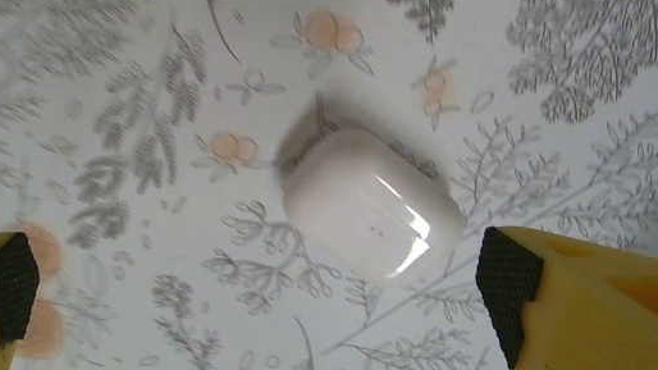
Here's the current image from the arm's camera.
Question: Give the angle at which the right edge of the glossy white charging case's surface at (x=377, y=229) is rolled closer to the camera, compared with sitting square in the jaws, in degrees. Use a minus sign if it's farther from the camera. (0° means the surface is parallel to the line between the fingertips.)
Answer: 8

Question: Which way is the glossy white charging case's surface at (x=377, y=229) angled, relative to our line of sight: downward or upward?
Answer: Down

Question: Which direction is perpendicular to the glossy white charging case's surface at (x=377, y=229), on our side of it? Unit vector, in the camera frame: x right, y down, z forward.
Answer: x=0.00, y=0.59, z=-0.81

